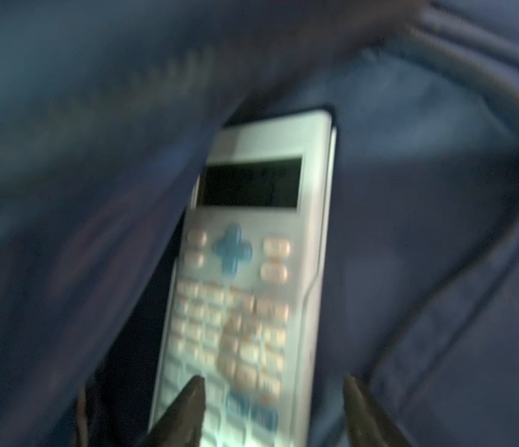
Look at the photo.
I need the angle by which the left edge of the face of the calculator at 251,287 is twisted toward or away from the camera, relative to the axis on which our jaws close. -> 29° away
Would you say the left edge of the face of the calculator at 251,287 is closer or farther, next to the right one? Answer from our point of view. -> farther
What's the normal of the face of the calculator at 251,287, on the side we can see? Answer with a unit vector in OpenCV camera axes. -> x=-0.51, y=-0.12, z=-0.85
